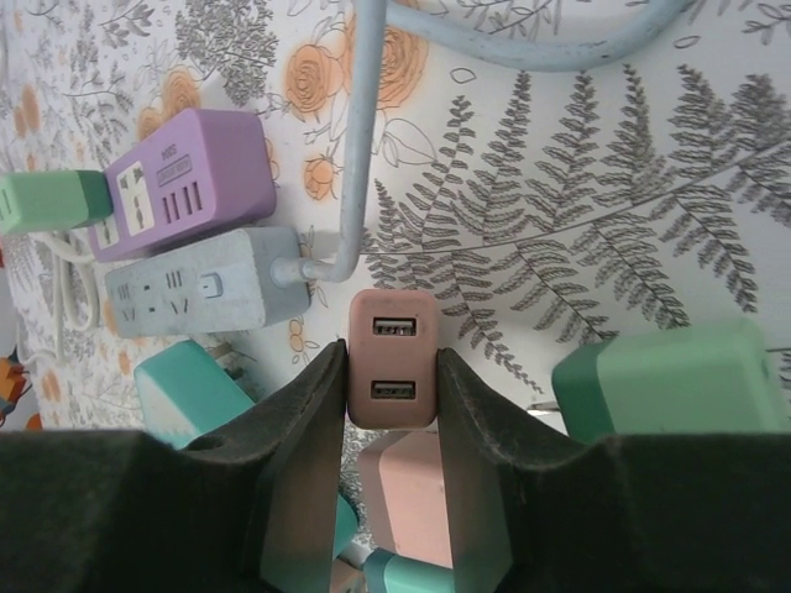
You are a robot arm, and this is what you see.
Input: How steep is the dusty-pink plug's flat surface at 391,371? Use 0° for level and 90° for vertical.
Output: 45 deg
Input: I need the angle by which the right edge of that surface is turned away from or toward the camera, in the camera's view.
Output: away by 4 deg
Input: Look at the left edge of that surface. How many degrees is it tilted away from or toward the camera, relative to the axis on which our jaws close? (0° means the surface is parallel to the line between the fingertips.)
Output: toward by 5 deg
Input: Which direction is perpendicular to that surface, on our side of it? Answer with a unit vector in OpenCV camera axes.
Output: (0.07, 0.07, -0.99)
